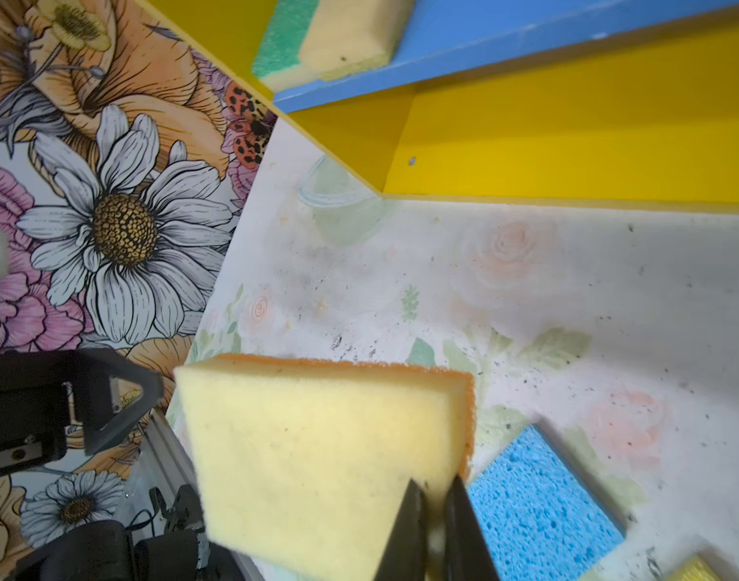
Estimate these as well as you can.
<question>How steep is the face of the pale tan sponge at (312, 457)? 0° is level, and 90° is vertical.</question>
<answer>28 degrees</answer>
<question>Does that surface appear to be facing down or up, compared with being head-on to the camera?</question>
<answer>Down</answer>
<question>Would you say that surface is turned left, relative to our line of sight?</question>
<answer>Yes</answer>
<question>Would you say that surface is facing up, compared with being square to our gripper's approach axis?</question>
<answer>Yes</answer>
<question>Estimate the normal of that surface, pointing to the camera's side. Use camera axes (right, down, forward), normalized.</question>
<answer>x=-0.54, y=0.15, z=-0.83</answer>
